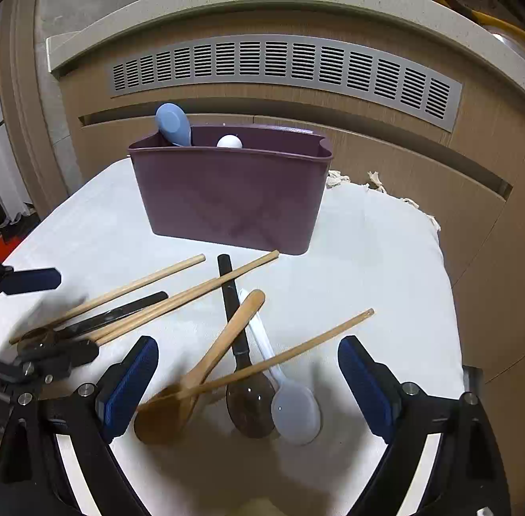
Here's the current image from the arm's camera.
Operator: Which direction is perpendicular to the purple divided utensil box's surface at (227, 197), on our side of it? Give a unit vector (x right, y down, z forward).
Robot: x=-0.17, y=0.69, z=-0.70
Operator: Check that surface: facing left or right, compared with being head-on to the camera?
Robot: left
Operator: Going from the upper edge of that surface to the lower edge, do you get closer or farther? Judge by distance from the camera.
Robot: farther
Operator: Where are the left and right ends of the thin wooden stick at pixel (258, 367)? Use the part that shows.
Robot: (136, 407) and (373, 310)
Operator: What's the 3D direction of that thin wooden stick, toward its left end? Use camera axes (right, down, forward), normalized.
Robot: x=-0.89, y=0.25, z=-0.39
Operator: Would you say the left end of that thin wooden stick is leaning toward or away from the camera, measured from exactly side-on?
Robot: toward
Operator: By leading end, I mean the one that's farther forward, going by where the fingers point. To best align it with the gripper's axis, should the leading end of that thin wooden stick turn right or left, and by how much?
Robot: turn it 67° left
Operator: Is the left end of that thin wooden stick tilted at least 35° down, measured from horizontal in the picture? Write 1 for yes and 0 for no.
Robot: 0
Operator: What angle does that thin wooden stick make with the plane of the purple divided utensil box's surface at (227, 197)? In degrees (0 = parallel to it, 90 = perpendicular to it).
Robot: 37°
